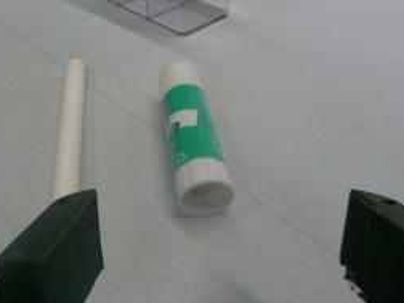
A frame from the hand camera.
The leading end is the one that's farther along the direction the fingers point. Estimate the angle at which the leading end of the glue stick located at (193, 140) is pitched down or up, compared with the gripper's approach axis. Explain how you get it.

Ends: upper (177, 61); lower (207, 215)
Axis, lower to upper (right, down, forward): x=-0.15, y=-0.72, z=0.67
Fingers: x=-0.04, y=-0.18, z=0.98
Result: 36 degrees up.

